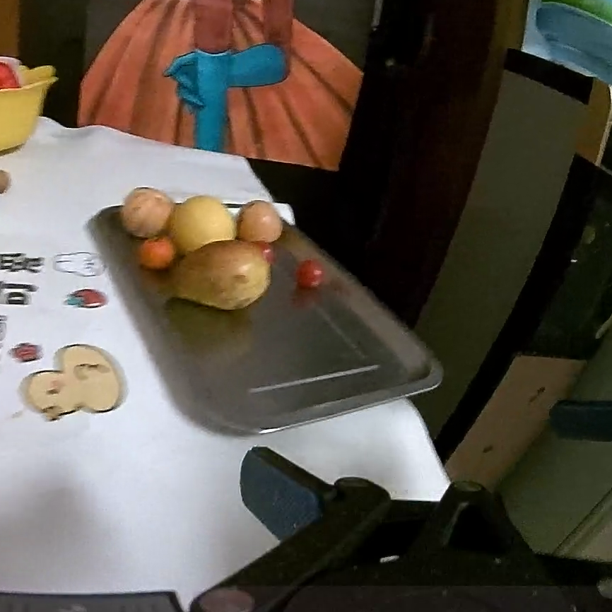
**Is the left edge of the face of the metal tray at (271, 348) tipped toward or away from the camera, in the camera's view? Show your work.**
Normal (right, down, forward): (0.29, -0.82, -0.49)
Result: Toward the camera

